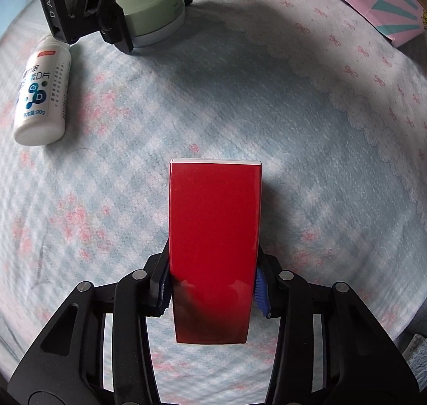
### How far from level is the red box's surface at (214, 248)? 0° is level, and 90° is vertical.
3 deg.

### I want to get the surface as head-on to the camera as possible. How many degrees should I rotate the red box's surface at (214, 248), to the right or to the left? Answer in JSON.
{"turn": "left", "degrees": 1}

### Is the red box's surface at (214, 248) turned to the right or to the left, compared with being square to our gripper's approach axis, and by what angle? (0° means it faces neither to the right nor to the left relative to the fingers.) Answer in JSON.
{"direction": "none", "degrees": 0}

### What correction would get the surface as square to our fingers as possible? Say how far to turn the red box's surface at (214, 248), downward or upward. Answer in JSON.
{"turn": "down", "degrees": 15}

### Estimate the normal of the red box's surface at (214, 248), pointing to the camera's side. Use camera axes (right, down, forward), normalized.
(0.02, 0.06, -1.00)

